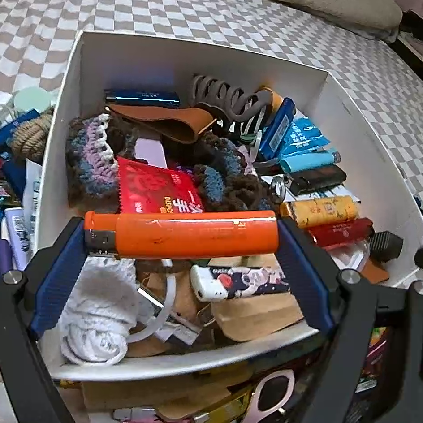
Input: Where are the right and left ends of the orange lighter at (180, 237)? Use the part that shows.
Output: (278, 232) and (83, 234)
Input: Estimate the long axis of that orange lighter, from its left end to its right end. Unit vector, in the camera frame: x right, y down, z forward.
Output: [0.99, -0.02, 0.10]
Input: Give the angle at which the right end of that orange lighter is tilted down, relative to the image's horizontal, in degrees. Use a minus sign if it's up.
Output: 0
